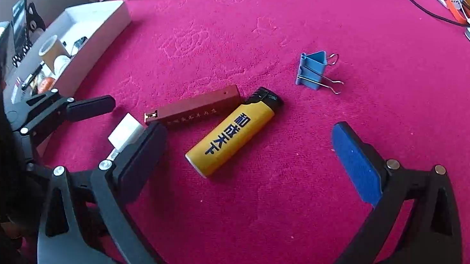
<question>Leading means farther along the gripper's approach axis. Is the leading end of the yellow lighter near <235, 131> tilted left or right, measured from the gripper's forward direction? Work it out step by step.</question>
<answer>Ends: right <275, 92>; left <195, 169>
Axis, left to right (right, down, forward): [0.70, -0.69, 0.17]
Fingers: [0.06, -0.56, 0.82]
Result: Right</answer>
